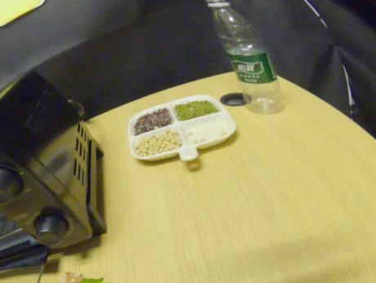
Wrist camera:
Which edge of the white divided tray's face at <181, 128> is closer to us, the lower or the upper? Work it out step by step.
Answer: Normal (right, down, forward): [-0.27, -0.76, -0.60]
Result: Lower
